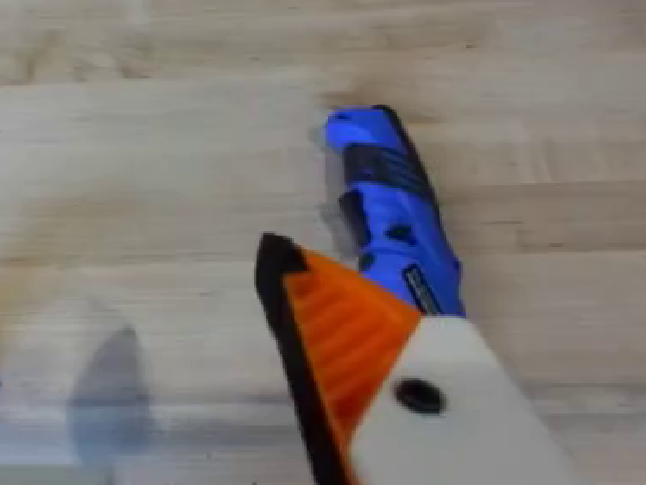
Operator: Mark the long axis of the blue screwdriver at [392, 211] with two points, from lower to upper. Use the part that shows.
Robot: [437, 323] and [349, 104]
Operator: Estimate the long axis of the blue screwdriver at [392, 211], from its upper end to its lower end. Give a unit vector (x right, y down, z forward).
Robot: x=0.29, y=0.91, z=-0.30
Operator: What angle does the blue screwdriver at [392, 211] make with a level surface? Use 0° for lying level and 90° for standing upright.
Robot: 7 degrees.
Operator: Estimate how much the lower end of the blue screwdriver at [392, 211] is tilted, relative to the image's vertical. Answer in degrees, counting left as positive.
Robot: -22
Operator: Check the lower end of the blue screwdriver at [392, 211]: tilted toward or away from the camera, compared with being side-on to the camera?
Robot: Toward.
